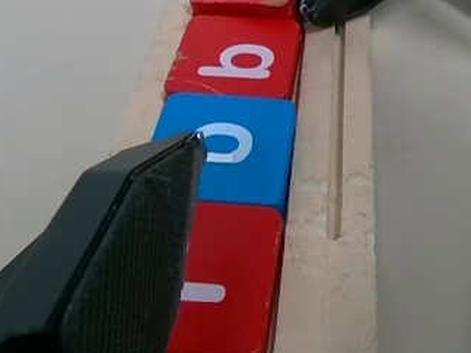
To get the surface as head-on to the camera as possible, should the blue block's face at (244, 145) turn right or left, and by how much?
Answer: turn it right by 5 deg
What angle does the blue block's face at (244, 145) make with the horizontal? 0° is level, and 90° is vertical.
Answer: 2 deg
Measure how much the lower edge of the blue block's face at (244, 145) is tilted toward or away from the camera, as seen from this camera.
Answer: toward by 41 deg
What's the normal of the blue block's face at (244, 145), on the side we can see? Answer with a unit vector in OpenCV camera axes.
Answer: [-0.08, -0.61, -0.79]
